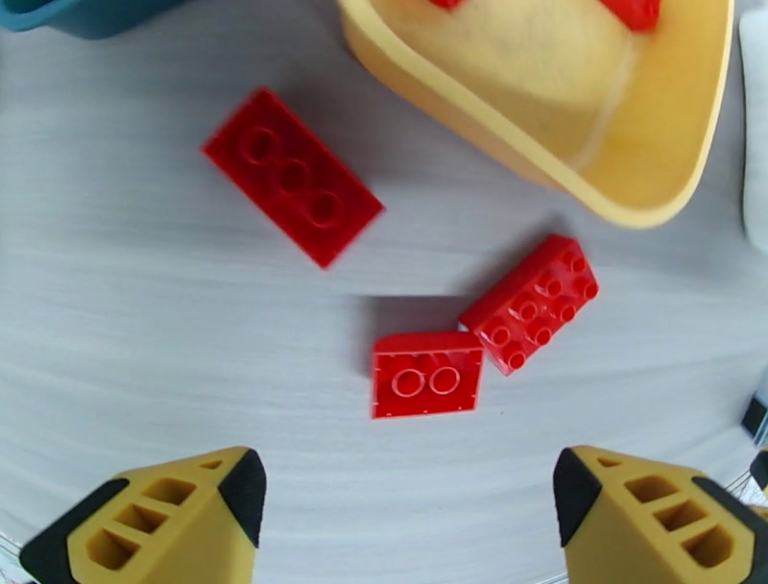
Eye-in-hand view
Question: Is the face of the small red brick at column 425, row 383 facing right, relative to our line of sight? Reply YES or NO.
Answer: YES

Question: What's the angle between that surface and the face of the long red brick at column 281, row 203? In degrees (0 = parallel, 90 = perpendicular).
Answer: 2 deg

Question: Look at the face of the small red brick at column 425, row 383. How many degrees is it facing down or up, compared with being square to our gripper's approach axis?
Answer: up by 16 deg

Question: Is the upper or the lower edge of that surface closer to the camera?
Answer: the upper edge

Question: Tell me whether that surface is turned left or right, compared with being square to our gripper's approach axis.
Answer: right

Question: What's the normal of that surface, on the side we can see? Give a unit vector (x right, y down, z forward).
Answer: x=0.22, y=0.22, z=-0.95

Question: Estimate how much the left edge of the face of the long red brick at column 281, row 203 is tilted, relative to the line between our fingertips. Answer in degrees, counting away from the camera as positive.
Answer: -14

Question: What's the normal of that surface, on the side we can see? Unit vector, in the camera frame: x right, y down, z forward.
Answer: x=0.21, y=0.25, z=-0.94

